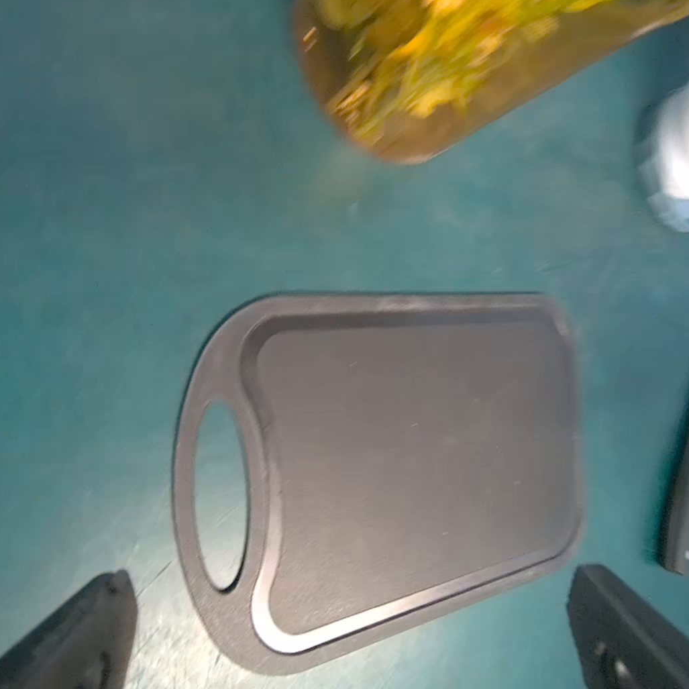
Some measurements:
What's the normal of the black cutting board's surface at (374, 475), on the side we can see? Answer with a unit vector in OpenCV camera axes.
(0.42, 0.02, -0.91)
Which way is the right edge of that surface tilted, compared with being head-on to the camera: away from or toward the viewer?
Away from the viewer.
